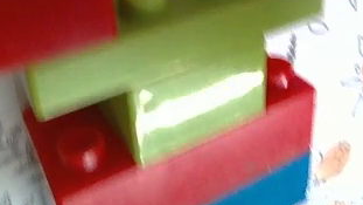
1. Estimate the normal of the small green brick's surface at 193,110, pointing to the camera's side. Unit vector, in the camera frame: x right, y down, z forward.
x=0.48, y=0.53, z=-0.70
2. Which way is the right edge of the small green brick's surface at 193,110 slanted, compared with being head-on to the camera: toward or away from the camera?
Away
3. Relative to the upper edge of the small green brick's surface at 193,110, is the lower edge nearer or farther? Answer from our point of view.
Farther
